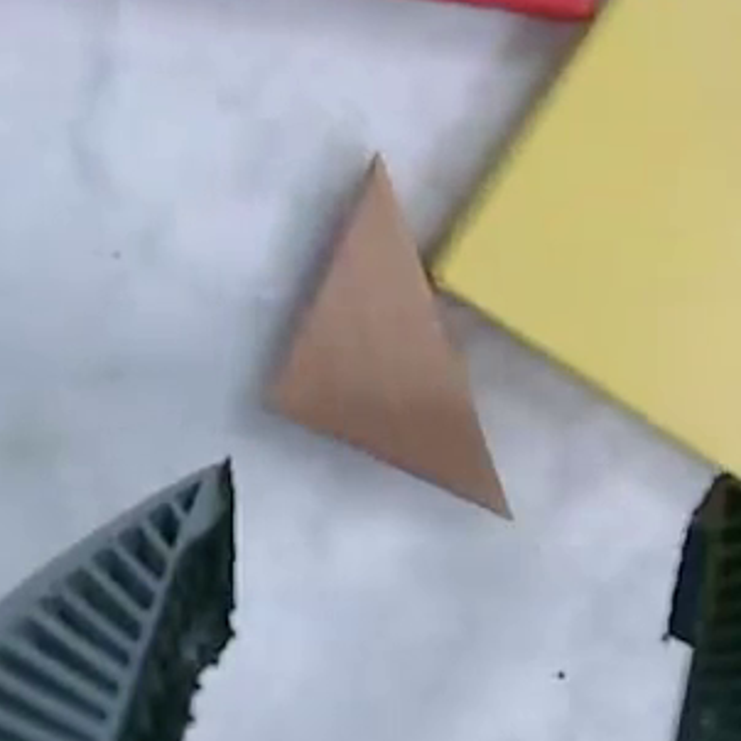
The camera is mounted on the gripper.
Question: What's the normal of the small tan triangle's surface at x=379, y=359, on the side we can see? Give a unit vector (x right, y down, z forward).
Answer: (0.08, 0.15, -0.99)

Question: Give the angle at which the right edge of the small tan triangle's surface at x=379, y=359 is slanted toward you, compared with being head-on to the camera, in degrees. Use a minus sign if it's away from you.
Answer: -5

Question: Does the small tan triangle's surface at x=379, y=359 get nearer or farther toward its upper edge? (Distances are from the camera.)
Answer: nearer

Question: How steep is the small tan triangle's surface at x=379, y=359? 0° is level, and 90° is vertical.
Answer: 2 degrees

